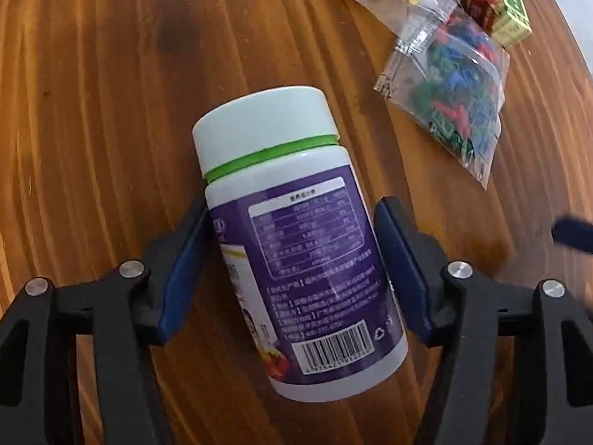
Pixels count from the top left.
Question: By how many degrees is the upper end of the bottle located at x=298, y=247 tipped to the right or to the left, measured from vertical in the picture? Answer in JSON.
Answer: {"direction": "left", "degrees": 17}

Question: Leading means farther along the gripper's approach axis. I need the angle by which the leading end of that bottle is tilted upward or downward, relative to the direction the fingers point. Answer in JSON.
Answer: {"direction": "up", "degrees": 60}

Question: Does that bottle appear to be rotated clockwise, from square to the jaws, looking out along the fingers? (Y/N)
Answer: N

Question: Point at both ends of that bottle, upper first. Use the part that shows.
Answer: x=254, y=92 and x=346, y=398

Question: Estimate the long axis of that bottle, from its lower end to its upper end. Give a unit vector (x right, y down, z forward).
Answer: x=-0.28, y=-0.96, z=-0.07

